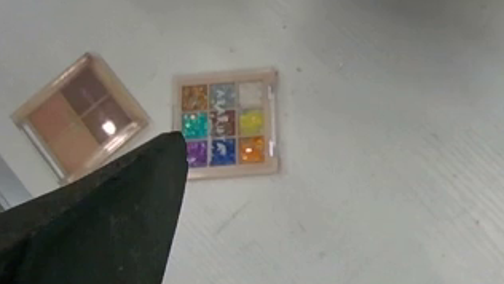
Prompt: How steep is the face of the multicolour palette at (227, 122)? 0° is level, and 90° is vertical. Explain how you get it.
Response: Normal (right, down, forward): x=-0.23, y=-0.17, z=-0.96
Up: x=-0.24, y=-0.15, z=-0.96
Result: 1 deg

